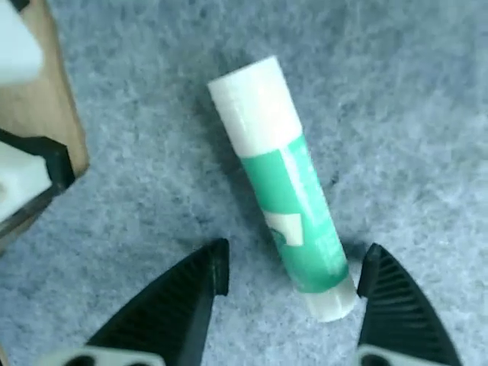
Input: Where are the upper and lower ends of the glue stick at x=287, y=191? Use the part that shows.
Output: x=239, y=68 and x=338, y=319
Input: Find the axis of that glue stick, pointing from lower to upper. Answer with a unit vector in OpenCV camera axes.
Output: x=-0.38, y=-0.86, z=-0.34
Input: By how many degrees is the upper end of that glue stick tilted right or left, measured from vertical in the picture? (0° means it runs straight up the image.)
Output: 22 degrees left
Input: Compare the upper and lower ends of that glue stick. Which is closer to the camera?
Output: upper
